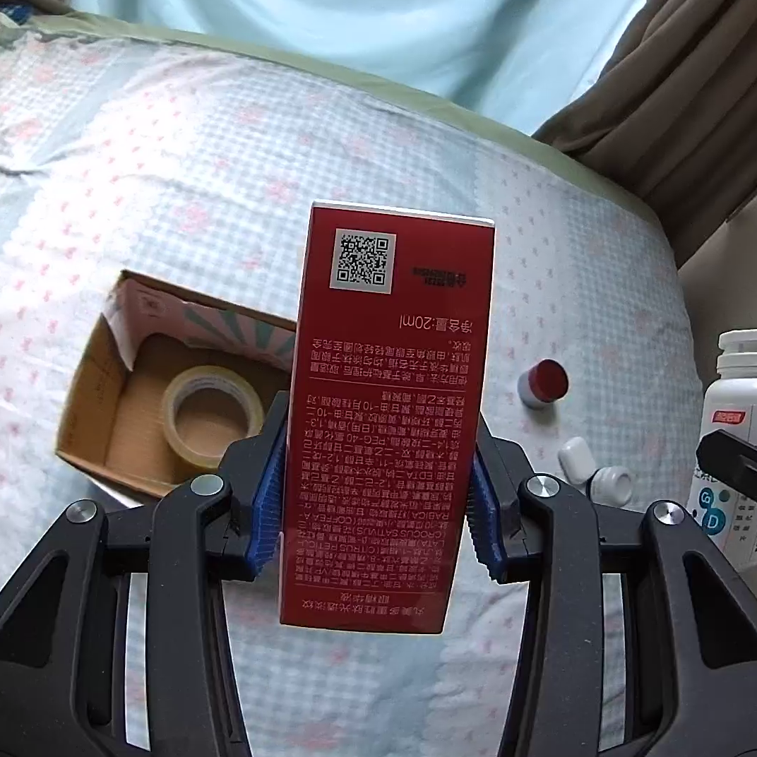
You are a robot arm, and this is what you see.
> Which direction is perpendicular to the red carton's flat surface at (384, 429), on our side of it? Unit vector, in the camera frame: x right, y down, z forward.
(0.05, 0.11, -0.99)
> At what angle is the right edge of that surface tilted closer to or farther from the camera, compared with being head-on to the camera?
farther from the camera by 3 degrees
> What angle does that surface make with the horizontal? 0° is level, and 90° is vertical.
28 degrees
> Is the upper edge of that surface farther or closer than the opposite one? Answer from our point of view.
closer
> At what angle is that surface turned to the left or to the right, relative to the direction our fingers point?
to the right by 2 degrees
